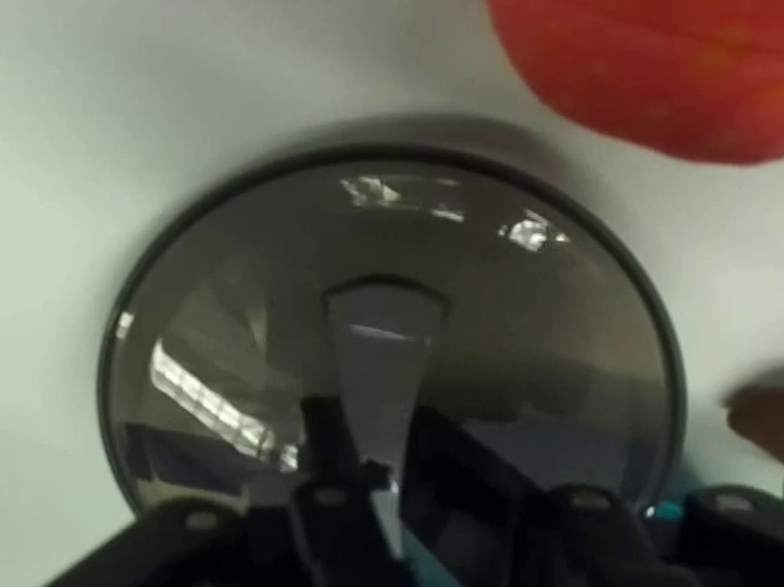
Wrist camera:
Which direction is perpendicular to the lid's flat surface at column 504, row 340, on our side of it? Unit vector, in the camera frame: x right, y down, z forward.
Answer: x=0.10, y=0.44, z=-0.89
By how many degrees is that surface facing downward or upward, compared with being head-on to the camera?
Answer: down by 30°
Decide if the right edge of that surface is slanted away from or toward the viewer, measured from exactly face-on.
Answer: away
